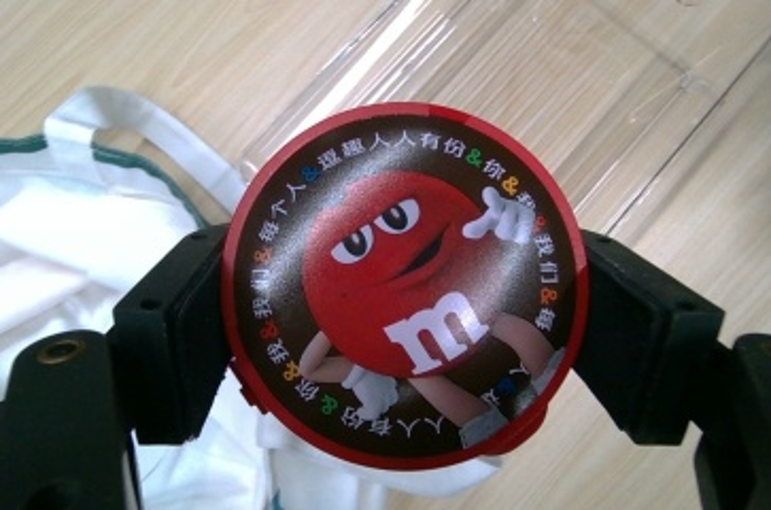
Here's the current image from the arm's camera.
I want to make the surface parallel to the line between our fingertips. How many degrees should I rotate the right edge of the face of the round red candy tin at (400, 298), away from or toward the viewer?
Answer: Turn it 1 degree away from the viewer.
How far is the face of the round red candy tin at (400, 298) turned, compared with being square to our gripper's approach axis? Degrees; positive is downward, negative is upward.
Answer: -17
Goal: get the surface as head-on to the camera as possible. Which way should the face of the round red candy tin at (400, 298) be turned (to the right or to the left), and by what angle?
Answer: Turn it 4 degrees left.
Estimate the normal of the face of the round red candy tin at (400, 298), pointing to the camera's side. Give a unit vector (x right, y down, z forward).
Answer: x=0.03, y=0.00, z=-1.00
